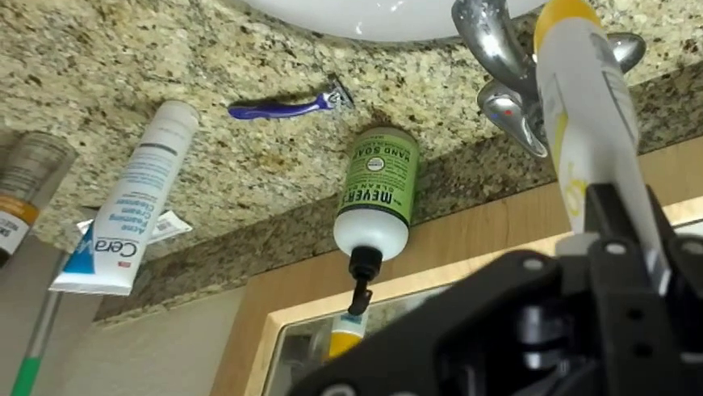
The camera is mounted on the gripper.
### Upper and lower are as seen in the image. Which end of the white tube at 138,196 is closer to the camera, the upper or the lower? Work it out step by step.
Ends: upper 185,103; lower 87,299
Axis, lower to upper (right, down, forward): x=0.18, y=-0.83, z=0.53
Result: lower

